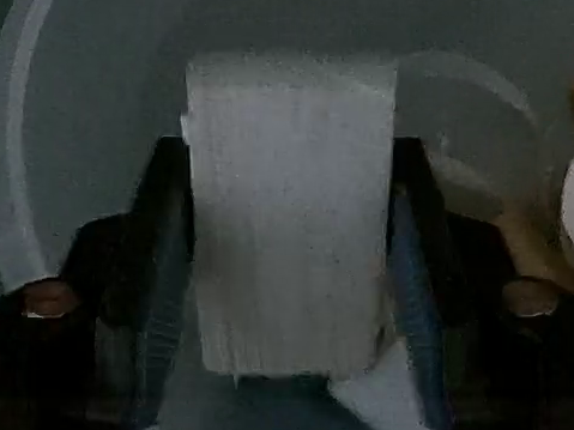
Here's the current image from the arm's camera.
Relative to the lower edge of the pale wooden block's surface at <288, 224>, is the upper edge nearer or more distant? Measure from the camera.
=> Nearer
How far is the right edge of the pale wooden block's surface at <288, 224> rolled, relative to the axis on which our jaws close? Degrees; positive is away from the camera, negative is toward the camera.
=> 0
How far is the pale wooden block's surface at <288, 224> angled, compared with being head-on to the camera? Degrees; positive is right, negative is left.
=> 0
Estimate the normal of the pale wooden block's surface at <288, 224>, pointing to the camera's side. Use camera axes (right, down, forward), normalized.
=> x=0.00, y=0.51, z=-0.86
